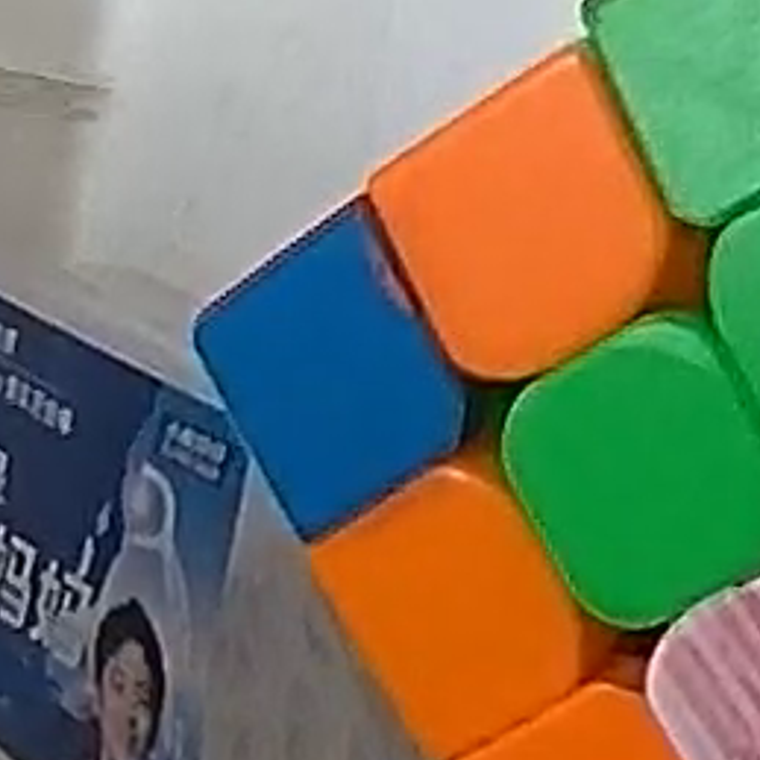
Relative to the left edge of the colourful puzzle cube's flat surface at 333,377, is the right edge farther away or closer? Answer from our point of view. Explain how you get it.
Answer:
Normal (right, down, forward): x=-0.46, y=0.18, z=-0.87
Result: Closer
